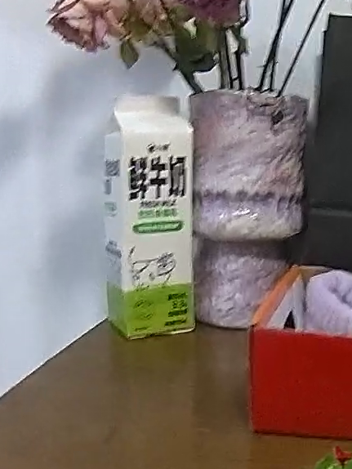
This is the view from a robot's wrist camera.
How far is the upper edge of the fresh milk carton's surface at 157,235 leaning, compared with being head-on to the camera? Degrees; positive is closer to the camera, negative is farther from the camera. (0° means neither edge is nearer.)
7
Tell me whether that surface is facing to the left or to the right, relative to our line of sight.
to the right
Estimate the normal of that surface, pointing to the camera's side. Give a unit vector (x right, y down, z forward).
[0.35, 0.11, -0.93]
